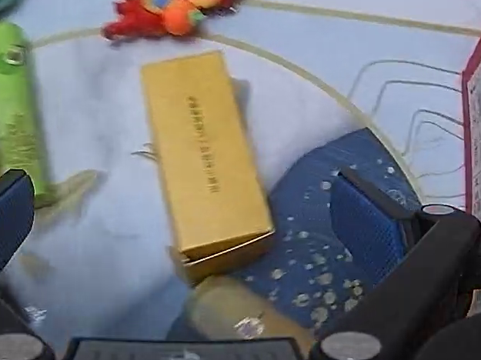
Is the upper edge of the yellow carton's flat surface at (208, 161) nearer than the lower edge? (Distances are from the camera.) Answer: No
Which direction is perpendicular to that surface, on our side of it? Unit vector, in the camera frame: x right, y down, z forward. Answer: (0.02, -0.33, -0.94)
